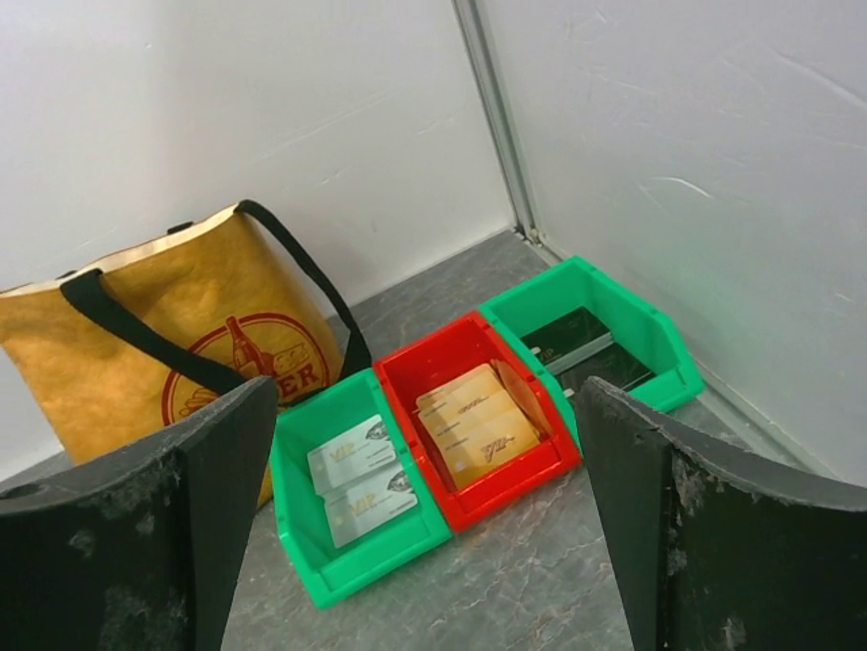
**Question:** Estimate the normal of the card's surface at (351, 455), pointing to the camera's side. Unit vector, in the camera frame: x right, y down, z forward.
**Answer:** [-0.29, -0.66, -0.70]

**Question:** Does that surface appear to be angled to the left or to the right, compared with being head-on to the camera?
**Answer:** to the left

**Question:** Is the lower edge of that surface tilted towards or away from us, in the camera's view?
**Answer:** towards us

